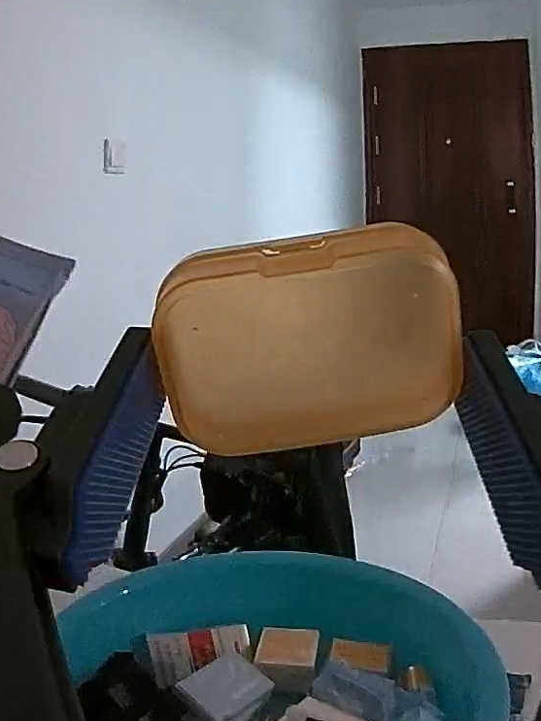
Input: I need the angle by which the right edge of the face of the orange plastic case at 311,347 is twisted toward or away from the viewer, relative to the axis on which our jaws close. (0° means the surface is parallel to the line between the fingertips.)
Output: away from the viewer by 1°
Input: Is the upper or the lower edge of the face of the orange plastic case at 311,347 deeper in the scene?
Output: the lower edge
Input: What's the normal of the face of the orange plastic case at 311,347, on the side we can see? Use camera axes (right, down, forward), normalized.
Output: [-0.03, 0.42, -0.91]
